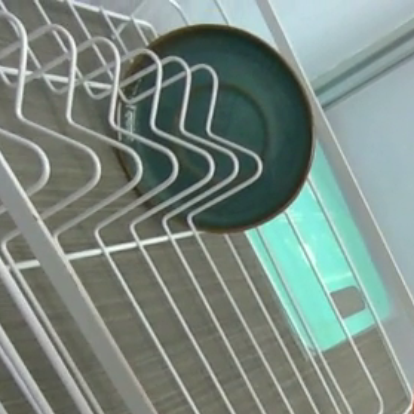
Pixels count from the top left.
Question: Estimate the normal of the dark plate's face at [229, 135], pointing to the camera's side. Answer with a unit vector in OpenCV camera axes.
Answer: [-0.28, -0.09, -0.96]

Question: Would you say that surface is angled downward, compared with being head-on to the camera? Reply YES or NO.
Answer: NO

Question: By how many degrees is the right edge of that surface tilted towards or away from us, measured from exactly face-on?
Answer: towards us by 14 degrees

